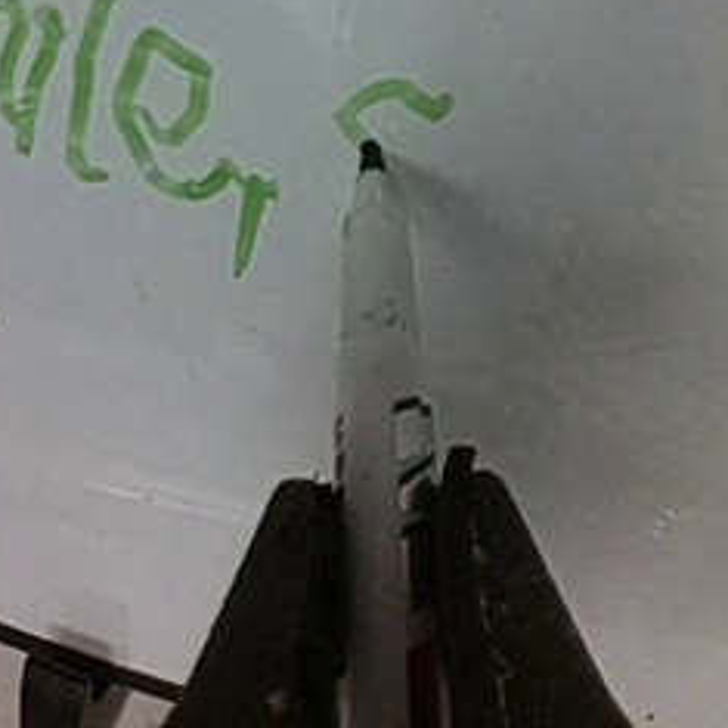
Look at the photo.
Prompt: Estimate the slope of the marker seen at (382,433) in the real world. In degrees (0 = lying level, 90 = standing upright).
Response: 27 degrees

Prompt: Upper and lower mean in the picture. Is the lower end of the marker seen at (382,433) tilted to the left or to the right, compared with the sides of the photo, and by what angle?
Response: 2 degrees to the right

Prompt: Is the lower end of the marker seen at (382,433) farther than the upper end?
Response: no

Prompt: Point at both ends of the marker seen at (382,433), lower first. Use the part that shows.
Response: (393,727) and (371,140)

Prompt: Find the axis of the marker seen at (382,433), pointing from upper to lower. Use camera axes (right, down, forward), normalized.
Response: x=0.01, y=0.64, z=-0.77

